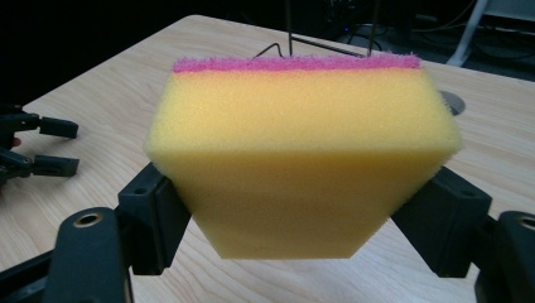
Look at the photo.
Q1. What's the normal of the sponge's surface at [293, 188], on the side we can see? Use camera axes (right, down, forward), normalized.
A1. (-0.03, 0.83, -0.56)

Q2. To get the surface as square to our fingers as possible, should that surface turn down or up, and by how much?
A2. Turn it up by 38 deg.

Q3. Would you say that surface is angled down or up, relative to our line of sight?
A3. Down.

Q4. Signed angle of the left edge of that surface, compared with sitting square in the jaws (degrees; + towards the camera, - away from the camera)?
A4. -2

